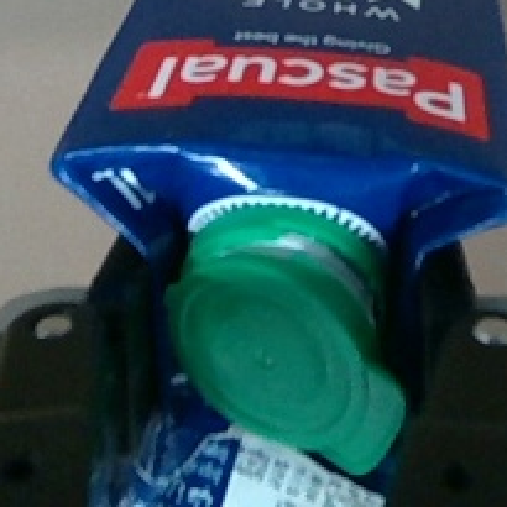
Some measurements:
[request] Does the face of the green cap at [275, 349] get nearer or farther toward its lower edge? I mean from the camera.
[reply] Farther
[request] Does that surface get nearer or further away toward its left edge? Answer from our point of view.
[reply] Further away
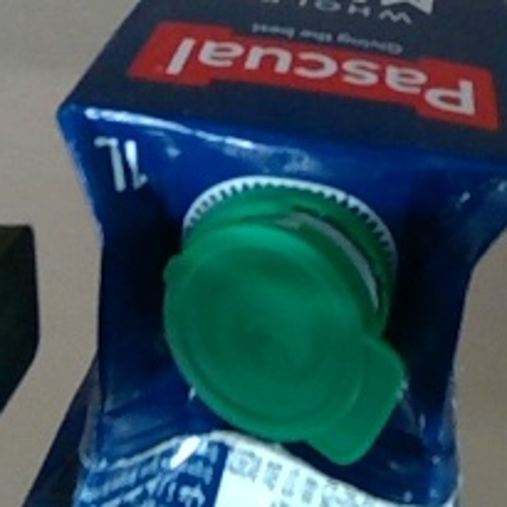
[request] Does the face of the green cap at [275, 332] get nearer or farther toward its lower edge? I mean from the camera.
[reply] Farther
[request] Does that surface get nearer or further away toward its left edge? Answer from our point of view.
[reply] Further away
